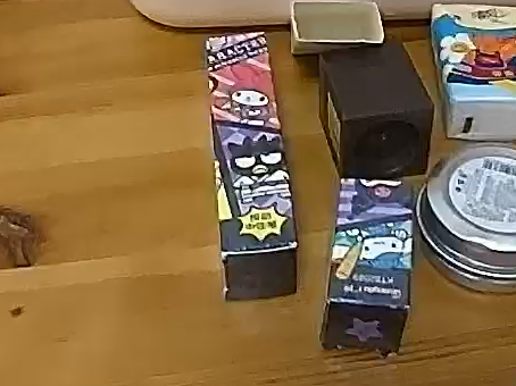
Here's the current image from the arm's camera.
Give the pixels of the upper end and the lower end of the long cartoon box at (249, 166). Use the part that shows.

(234, 33) and (263, 299)

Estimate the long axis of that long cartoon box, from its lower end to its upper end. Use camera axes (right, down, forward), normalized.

(-0.08, -0.72, 0.69)

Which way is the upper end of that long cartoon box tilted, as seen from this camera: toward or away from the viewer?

Away from the viewer.

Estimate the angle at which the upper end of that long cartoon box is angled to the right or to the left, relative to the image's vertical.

6 degrees to the left.

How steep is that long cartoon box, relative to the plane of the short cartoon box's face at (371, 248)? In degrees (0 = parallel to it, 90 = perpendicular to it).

0 degrees.

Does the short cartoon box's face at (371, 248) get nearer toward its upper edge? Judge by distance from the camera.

No.

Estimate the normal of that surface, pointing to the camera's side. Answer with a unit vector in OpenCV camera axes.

(-0.01, -0.69, -0.72)

